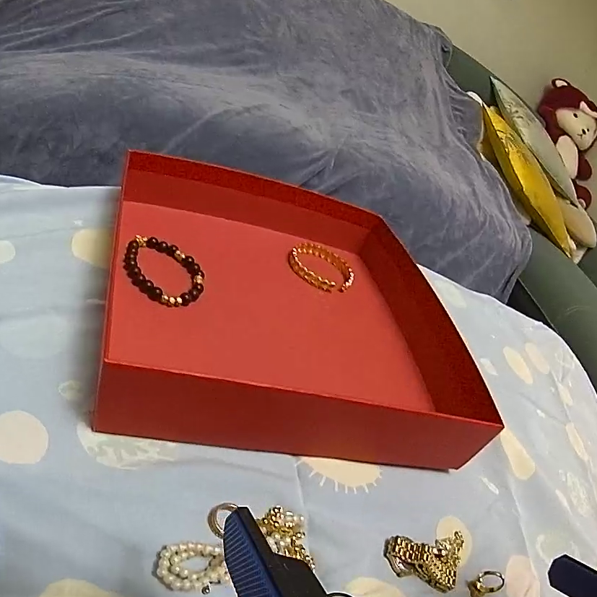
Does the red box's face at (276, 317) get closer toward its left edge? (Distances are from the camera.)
Yes.
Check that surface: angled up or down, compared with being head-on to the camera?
Up.
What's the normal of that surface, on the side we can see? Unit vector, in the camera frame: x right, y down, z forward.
x=0.41, y=-0.74, z=-0.53
